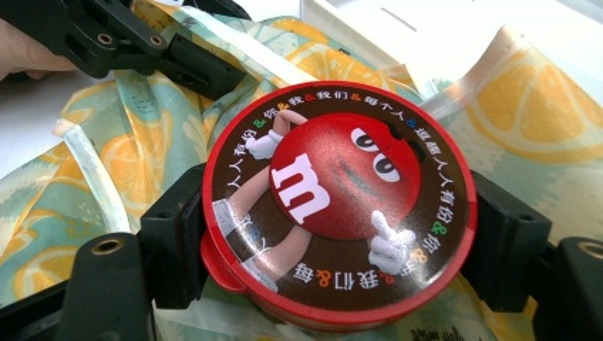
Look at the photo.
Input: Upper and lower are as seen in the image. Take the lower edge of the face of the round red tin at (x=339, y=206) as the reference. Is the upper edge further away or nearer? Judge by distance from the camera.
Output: further away
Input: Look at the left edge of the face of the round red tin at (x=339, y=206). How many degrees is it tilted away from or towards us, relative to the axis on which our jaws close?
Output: 2 degrees away
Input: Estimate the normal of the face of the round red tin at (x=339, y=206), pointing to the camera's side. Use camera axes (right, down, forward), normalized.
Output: (-0.02, -0.48, -0.88)
